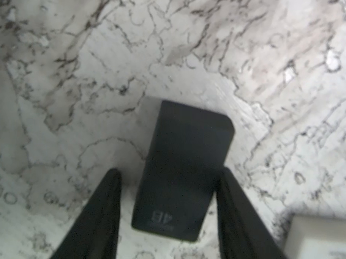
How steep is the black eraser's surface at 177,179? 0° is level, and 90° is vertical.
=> 2°.
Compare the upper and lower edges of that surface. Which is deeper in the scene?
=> The lower edge.
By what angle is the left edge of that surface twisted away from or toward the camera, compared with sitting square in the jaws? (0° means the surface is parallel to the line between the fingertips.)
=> 0°.
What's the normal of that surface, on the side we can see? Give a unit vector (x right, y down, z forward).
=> (0.03, 0.55, -0.84)
